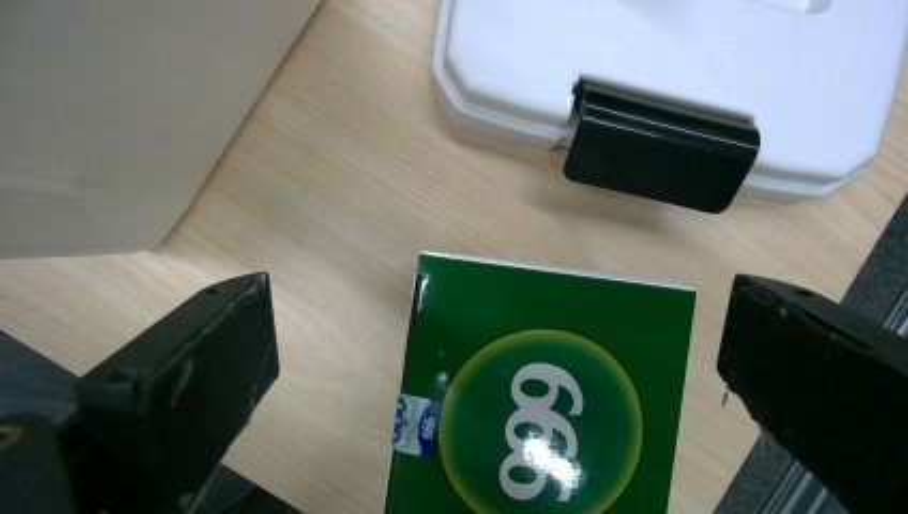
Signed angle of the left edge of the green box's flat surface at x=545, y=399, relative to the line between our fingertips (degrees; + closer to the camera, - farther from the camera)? 1
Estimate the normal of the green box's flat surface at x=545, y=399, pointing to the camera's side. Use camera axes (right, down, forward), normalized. x=0.02, y=0.00, z=-1.00
